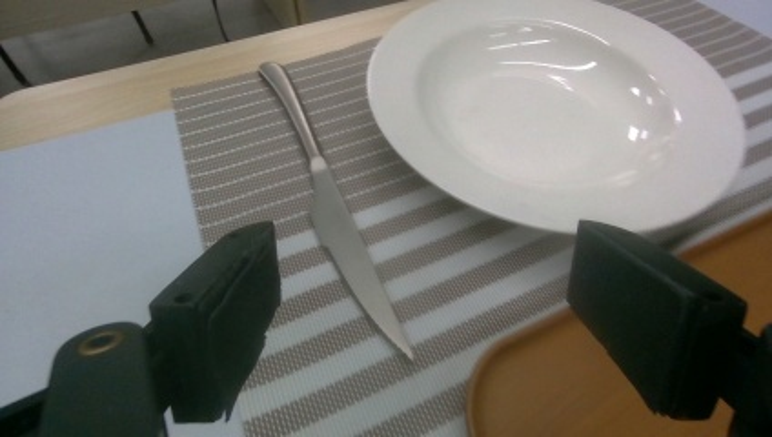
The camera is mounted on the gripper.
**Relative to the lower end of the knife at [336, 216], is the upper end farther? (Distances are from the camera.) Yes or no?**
Yes

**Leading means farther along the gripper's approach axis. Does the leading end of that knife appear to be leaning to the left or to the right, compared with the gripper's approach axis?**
To the left

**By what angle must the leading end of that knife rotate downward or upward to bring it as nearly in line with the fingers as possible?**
Turn it downward by 40 degrees

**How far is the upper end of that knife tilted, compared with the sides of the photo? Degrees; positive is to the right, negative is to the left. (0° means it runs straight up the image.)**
-22

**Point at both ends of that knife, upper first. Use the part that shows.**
[274, 60] and [397, 366]

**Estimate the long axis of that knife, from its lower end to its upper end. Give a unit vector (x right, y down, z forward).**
[-0.38, -0.78, 0.50]

